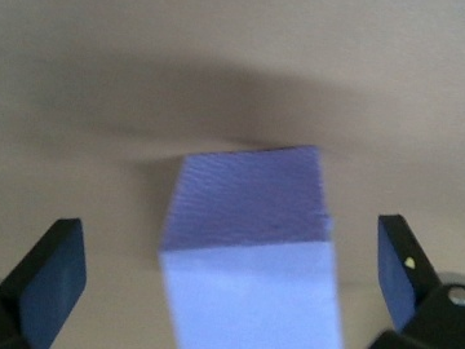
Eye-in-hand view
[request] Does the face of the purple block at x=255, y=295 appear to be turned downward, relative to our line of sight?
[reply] Yes.
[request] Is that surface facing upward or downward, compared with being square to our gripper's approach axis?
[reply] Down.
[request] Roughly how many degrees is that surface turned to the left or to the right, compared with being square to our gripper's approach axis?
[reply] Left by 2 degrees.
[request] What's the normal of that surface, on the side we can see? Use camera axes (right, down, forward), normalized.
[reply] (-0.09, 0.52, -0.85)
